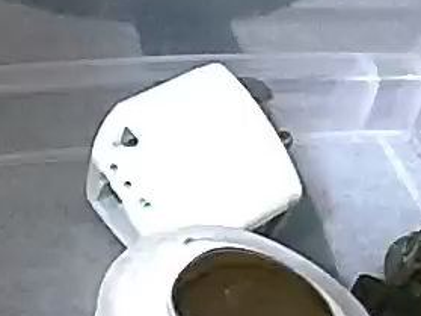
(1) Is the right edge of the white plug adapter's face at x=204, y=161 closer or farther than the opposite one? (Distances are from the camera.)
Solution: Farther
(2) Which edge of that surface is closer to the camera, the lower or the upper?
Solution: The lower edge
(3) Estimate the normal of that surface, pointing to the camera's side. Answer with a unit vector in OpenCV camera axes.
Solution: x=0.16, y=-0.24, z=-0.96
